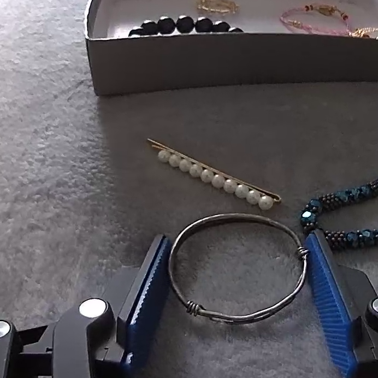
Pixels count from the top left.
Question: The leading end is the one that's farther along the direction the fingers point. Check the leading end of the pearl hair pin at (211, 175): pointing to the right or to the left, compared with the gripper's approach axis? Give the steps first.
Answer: Ends: left (145, 144); right (278, 205)
Axis, right to left (right, down, forward): x=-0.84, y=-0.41, z=0.35
Fingers: x=0.13, y=-0.35, z=0.93
Result: left

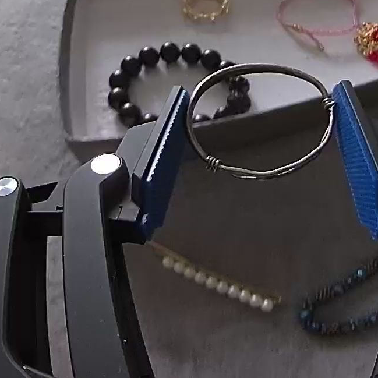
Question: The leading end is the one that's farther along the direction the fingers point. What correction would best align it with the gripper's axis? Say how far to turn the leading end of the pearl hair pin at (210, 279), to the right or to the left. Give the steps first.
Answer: Ends: left (145, 245); right (278, 307)
Axis, right to left (right, down, forward): x=-0.85, y=-0.43, z=0.30
Fingers: x=0.17, y=-0.70, z=0.69
Result: turn it 68° right

